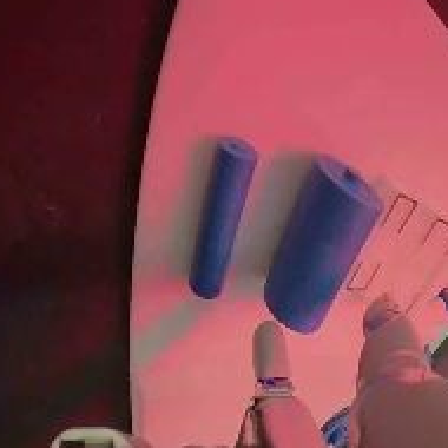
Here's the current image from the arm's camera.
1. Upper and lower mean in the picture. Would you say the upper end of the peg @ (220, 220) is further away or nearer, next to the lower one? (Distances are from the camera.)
Nearer
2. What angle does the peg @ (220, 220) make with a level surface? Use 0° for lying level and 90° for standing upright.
1 degree
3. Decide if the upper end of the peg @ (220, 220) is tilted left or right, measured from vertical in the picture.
Right
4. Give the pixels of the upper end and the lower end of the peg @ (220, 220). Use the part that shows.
(241, 142) and (202, 298)
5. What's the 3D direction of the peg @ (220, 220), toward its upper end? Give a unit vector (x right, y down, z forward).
(0.25, -0.83, -0.50)
